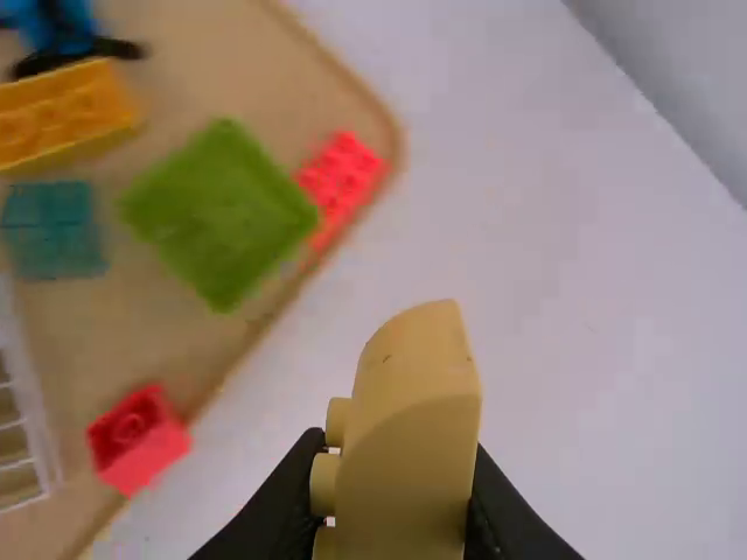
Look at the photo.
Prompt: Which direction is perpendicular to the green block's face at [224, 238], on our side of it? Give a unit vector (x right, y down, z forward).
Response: (0.26, -0.02, -0.96)

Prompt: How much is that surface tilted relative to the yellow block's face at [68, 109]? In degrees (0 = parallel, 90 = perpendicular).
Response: 5 deg

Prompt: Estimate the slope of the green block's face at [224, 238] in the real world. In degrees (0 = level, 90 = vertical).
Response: 6 deg

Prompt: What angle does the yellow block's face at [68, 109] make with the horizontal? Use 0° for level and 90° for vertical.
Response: 3 deg

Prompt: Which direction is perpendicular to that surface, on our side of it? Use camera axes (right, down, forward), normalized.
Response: (0.34, -0.06, -0.94)

